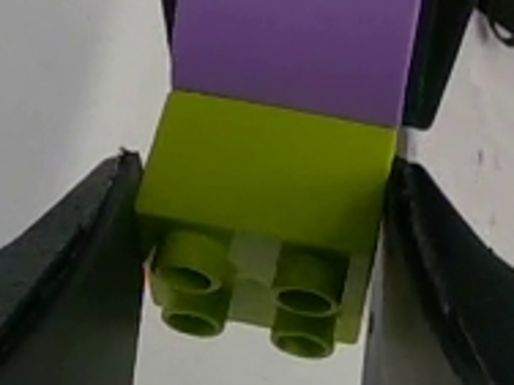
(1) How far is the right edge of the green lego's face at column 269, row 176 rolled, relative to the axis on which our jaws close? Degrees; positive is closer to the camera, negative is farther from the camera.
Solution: -2
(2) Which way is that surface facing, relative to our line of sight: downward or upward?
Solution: up
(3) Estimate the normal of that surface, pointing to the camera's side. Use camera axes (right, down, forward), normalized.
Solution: x=-0.01, y=-0.39, z=-0.92
